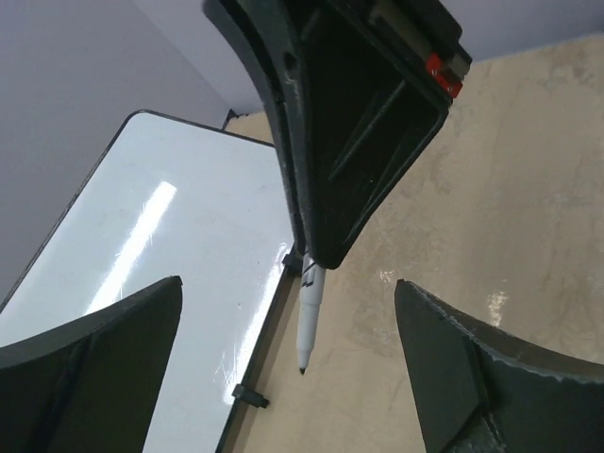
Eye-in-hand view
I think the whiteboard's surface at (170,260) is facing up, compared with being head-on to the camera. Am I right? Yes.
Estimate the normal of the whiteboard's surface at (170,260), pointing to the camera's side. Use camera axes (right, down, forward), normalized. x=-0.01, y=-0.41, z=-0.91
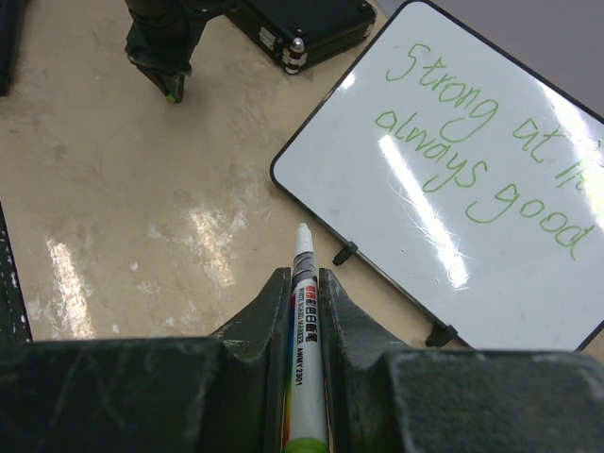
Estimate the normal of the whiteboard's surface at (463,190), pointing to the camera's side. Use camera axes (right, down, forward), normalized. x=-0.20, y=-0.06, z=-0.98
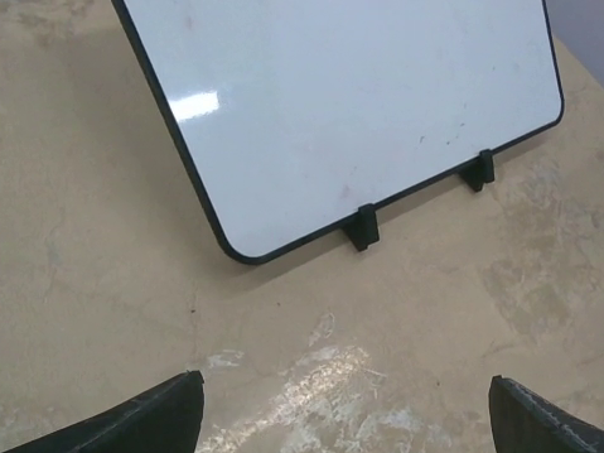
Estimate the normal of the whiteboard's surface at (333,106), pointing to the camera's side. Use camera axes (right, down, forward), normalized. x=0.48, y=-0.06, z=-0.88
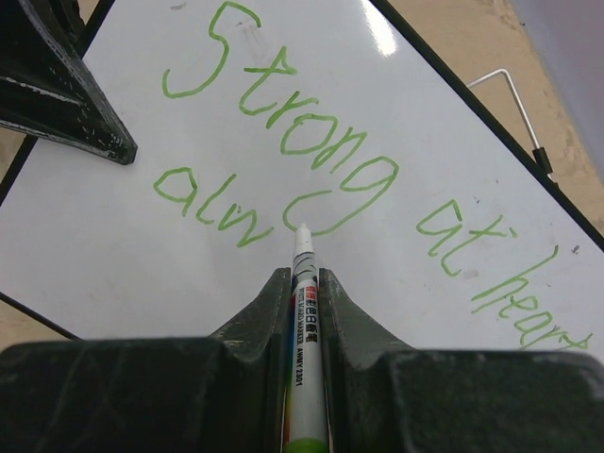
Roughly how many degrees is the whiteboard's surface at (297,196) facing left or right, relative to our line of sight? 3 degrees left.
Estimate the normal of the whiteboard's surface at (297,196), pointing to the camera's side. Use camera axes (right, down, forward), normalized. x=-0.04, y=0.36, z=-0.93
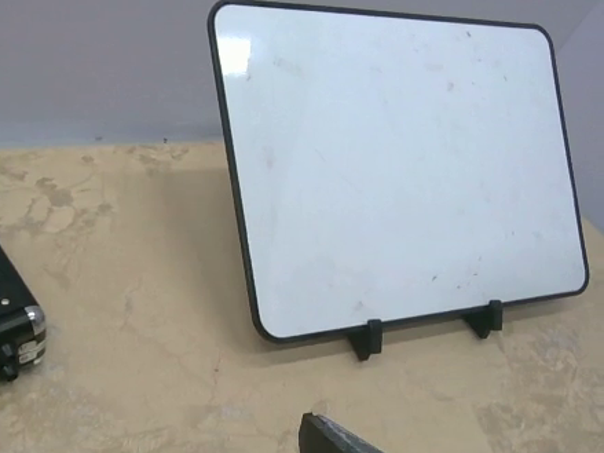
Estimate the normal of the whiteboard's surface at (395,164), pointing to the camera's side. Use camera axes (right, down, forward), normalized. x=0.54, y=-0.23, z=-0.81
